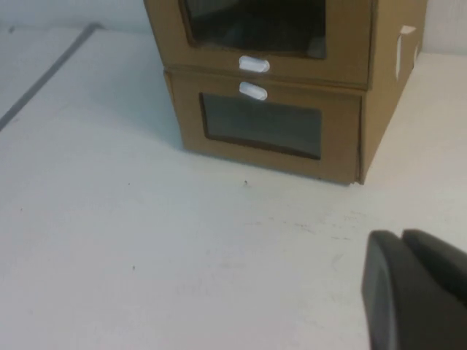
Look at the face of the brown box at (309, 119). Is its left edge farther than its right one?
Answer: Yep
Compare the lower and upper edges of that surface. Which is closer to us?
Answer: Upper
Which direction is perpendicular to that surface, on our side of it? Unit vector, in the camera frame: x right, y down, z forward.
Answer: x=-0.47, y=0.68, z=-0.57
